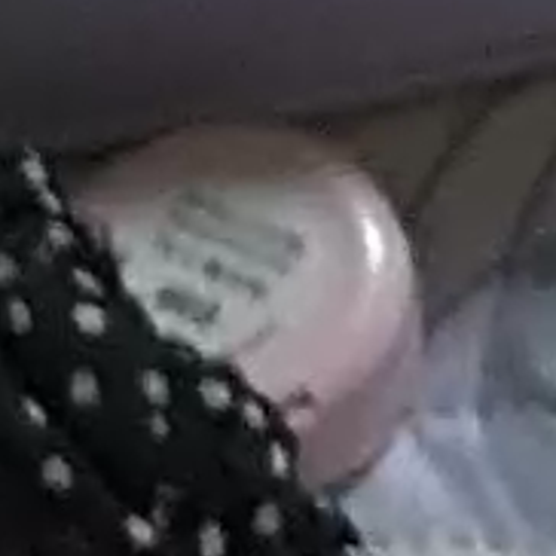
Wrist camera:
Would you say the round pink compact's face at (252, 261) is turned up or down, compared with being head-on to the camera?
Up.
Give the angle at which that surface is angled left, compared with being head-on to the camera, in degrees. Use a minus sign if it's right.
11
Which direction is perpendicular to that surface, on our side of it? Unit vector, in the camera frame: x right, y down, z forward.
[-0.15, -0.51, -0.85]
